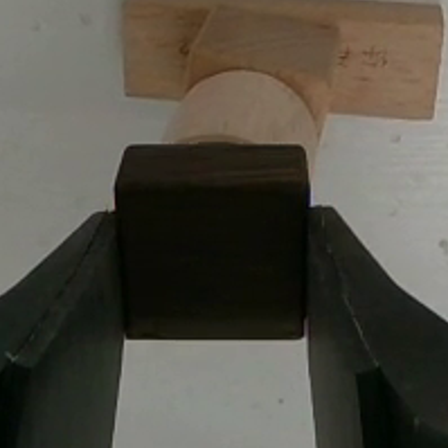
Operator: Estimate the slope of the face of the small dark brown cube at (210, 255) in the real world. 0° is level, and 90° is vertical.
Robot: 11°
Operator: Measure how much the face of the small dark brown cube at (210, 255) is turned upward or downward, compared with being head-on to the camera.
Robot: 29° down
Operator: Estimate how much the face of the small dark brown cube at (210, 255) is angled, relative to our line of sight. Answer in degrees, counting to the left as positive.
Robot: 1
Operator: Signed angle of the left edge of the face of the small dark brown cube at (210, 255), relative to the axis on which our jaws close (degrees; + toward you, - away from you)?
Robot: 2
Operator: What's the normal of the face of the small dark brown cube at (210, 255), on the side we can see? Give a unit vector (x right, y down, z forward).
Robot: (0.00, 0.46, -0.89)
